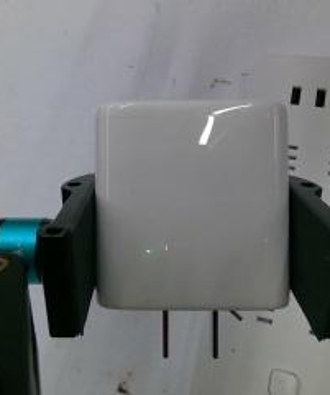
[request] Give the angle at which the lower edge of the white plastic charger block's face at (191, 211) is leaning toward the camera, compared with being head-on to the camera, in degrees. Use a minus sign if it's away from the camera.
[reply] -4
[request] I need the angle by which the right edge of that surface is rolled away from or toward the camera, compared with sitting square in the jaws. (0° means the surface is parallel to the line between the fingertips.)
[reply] 3° toward the camera
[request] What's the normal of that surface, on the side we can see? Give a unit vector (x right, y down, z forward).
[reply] [-0.03, 0.02, -1.00]
